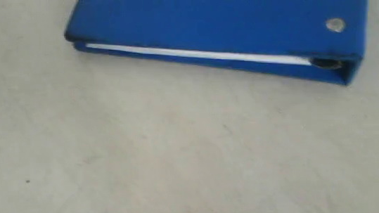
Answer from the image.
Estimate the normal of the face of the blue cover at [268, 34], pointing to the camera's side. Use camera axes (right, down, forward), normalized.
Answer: [-0.16, -0.51, -0.85]
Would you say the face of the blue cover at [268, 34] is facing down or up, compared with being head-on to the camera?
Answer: up
